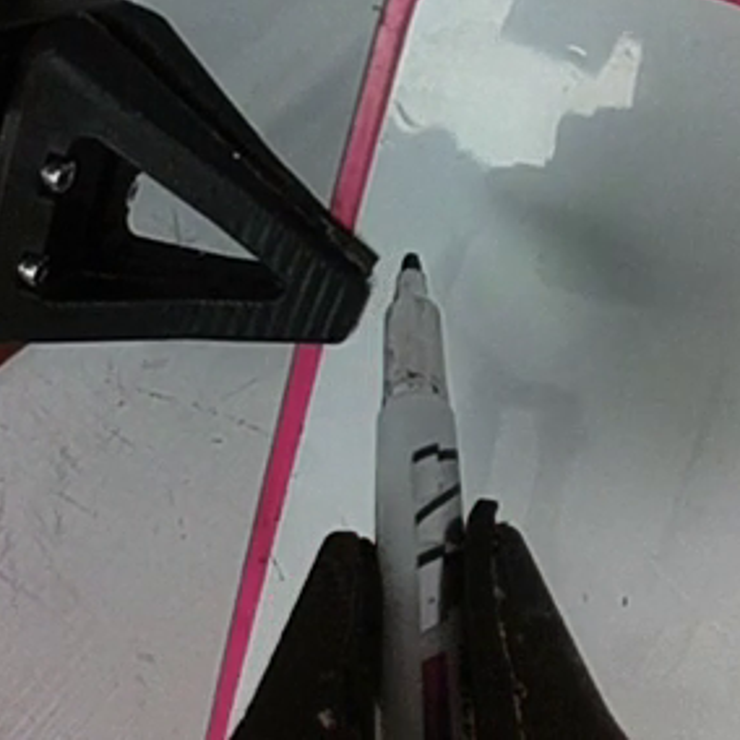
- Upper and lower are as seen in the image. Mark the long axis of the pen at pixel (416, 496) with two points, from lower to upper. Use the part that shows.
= (416, 739) and (416, 254)
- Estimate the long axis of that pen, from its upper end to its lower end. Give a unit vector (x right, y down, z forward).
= x=-0.04, y=0.69, z=-0.72
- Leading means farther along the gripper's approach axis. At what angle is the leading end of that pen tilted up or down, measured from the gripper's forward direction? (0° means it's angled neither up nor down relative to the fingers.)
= 1° up.
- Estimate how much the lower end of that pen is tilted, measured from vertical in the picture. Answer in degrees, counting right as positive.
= 0
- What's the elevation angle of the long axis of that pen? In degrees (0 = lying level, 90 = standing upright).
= 23°.
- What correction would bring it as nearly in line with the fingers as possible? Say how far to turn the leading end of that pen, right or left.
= 0°.
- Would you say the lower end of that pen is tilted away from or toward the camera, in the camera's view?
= Toward the camera.
